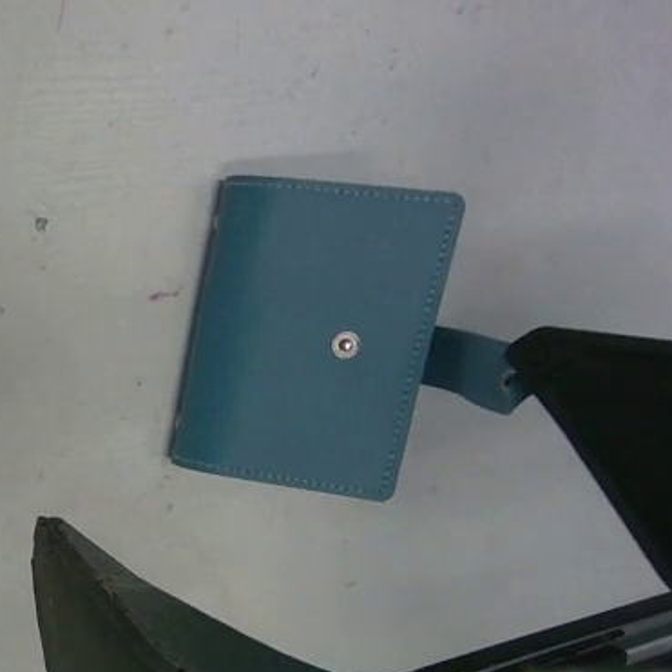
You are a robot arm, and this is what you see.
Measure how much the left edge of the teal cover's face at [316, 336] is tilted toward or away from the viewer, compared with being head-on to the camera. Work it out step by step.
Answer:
Normal (right, down, forward): (0.28, 0.08, -0.96)
Result: Toward by 15 degrees
